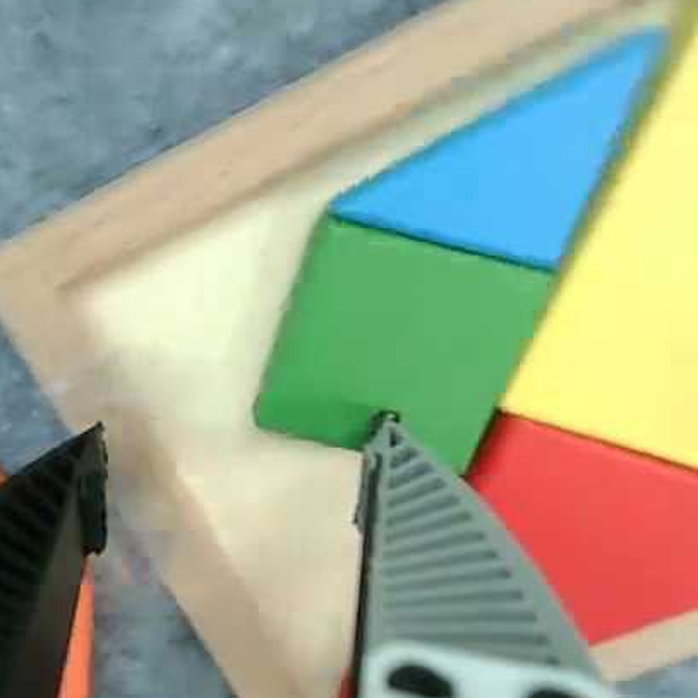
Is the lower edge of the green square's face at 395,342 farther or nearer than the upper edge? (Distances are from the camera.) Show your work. Normal (right, down, forward): [0.17, 0.36, -0.92]
Result: farther
